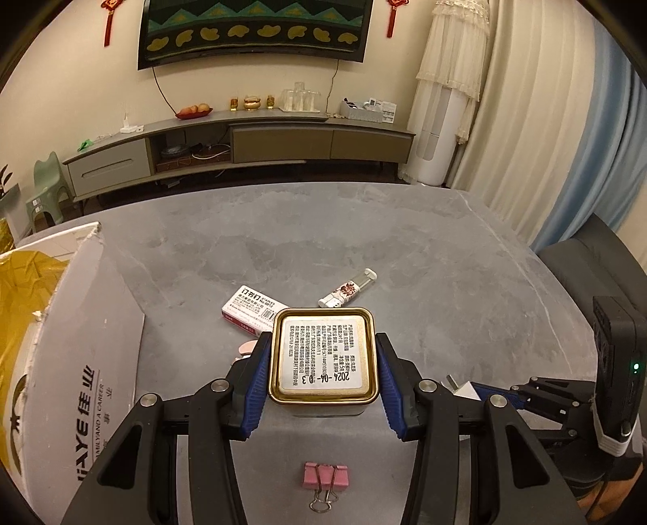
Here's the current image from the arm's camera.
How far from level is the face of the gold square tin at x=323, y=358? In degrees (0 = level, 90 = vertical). 8 degrees.
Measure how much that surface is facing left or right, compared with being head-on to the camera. 1 degree left.
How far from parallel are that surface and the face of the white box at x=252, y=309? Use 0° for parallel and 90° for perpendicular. 6 degrees.
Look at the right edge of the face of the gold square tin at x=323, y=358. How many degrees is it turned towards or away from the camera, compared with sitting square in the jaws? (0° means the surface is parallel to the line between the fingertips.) 1 degree towards.
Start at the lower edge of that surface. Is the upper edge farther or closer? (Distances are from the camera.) Farther.
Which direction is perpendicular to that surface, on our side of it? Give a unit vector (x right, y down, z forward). x=-0.01, y=-0.71, z=-0.70
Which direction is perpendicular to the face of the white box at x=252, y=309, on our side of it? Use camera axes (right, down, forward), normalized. x=0.10, y=-0.73, z=-0.68
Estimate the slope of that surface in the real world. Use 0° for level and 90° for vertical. 2 degrees.
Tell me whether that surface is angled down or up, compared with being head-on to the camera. Up.
